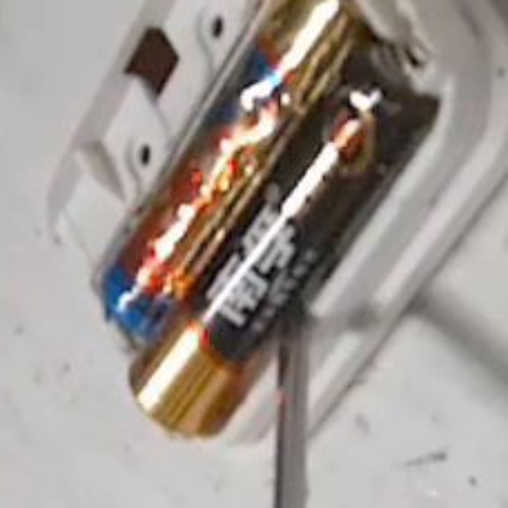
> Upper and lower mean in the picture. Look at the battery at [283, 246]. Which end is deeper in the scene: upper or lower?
Lower.
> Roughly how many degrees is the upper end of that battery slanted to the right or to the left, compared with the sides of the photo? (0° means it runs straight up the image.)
Right by 35 degrees.
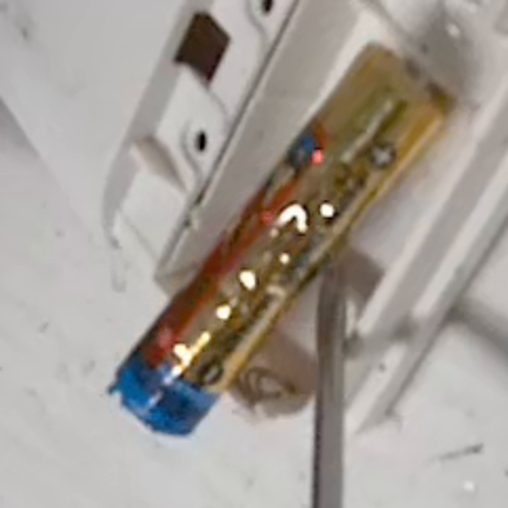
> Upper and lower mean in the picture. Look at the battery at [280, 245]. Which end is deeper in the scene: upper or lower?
Lower.
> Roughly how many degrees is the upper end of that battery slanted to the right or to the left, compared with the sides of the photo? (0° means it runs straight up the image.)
Right by 38 degrees.
